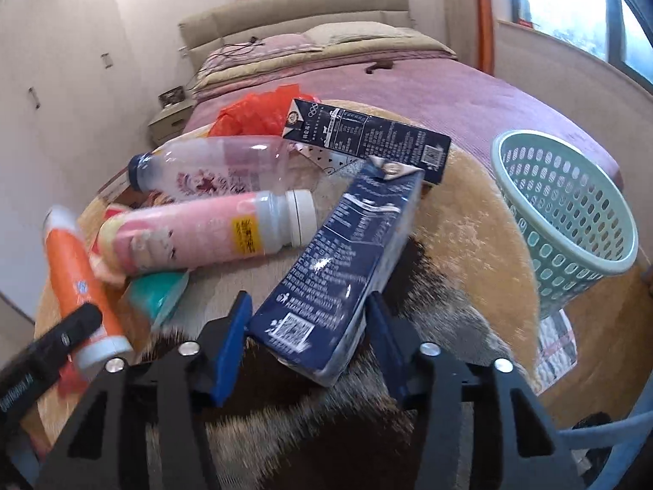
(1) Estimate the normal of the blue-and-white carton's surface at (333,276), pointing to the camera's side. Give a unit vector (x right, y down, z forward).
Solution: x=-0.03, y=-0.58, z=-0.82
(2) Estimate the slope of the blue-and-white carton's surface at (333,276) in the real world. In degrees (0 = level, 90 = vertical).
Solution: 6 degrees
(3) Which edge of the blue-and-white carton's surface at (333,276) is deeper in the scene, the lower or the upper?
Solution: upper
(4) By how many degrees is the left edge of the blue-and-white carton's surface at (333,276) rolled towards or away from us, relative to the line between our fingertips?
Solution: 4 degrees away
